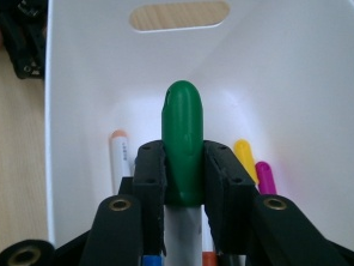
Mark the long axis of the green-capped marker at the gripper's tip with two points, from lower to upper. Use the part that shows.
(183, 206) and (184, 80)

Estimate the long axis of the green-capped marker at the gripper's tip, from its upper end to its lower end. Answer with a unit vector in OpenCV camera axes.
(-0.01, 0.96, -0.28)

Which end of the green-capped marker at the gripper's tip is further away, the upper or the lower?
upper

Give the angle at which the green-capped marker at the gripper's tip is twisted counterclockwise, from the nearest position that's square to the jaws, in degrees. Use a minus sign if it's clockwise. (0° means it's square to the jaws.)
-1

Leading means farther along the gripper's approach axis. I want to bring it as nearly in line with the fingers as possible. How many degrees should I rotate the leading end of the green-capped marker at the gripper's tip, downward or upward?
turn it 58° down

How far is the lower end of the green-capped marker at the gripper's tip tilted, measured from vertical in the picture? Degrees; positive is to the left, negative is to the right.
0

